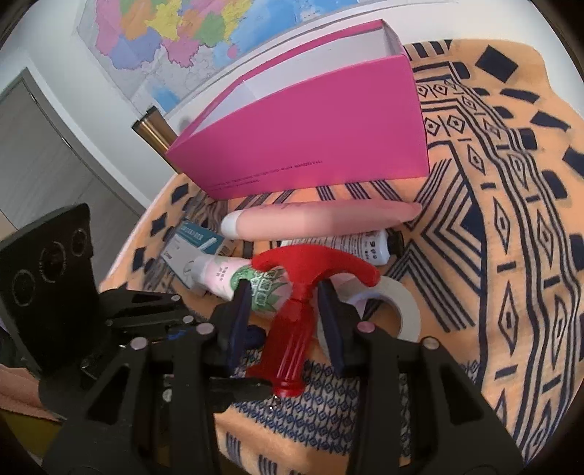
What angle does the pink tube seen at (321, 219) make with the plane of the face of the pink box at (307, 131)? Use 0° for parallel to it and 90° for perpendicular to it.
3 degrees.
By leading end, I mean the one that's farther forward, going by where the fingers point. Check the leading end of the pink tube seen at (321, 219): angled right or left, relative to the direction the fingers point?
Left.
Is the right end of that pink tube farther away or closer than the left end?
Closer.
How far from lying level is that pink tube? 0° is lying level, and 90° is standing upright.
0 degrees.
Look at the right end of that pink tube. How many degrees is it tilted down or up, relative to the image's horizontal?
4 degrees up.
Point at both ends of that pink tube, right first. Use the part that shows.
(421, 212) and (220, 227)
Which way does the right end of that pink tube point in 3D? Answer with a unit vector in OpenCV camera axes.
(0.84, -0.03, -0.54)
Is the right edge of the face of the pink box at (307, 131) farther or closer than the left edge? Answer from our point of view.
Closer.
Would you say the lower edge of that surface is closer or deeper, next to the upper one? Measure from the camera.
Deeper.
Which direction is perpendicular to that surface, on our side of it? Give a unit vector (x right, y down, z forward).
(-0.29, 0.86, -0.42)
